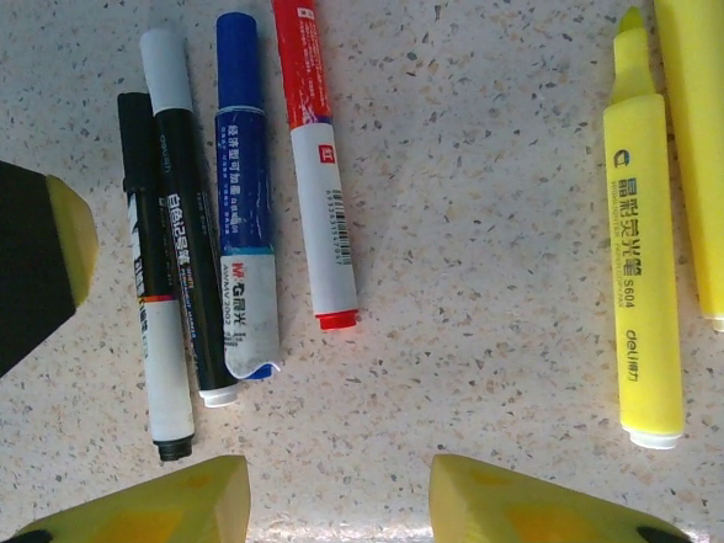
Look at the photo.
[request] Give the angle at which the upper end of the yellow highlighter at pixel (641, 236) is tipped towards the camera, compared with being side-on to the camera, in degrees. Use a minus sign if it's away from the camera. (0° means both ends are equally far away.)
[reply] -3
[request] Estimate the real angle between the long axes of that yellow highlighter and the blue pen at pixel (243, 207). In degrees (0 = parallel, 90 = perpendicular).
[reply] 3 deg
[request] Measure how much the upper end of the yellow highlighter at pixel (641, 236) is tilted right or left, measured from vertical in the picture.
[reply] left by 3 deg
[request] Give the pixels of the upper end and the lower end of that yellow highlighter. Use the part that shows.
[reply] (627, 10) and (653, 448)
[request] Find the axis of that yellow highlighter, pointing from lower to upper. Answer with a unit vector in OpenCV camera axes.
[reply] [-0.08, -1.00, 0.03]
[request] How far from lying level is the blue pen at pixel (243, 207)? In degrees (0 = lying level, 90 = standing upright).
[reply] 1 deg
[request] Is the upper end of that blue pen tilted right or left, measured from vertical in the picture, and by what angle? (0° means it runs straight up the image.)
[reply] left by 3 deg
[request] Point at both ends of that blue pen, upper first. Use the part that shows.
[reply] (235, 12) and (251, 379)
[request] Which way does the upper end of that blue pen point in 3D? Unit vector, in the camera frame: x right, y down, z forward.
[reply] [-0.04, -1.00, 0.01]
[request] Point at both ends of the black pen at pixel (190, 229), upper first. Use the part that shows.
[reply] (161, 28) and (217, 406)
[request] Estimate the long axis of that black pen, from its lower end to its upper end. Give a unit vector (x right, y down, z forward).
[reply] [-0.15, -0.99, 0.04]
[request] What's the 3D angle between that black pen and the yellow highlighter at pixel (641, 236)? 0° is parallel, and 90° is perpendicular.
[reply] 4 deg
